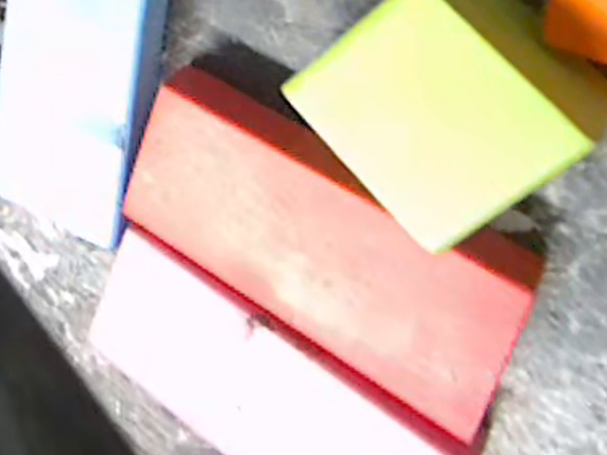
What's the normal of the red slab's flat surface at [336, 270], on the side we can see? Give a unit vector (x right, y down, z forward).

x=-0.32, y=0.35, z=-0.88

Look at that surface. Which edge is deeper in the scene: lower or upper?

lower

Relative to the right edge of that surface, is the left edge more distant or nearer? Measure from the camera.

more distant

